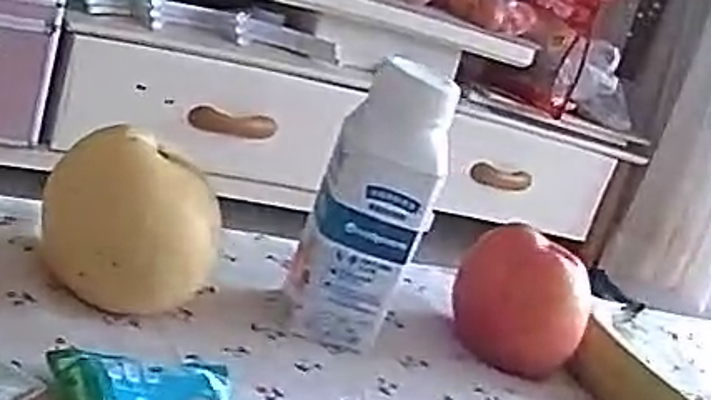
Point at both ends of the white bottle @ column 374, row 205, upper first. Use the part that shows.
column 422, row 64 and column 320, row 344

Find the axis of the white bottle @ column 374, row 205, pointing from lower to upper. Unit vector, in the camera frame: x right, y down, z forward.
(0.35, -0.91, -0.23)

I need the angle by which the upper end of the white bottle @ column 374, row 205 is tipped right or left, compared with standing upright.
0°

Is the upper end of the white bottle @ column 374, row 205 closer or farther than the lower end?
closer

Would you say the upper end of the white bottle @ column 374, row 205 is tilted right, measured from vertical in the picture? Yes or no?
yes

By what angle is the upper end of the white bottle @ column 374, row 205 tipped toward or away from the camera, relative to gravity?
away from the camera by 5°

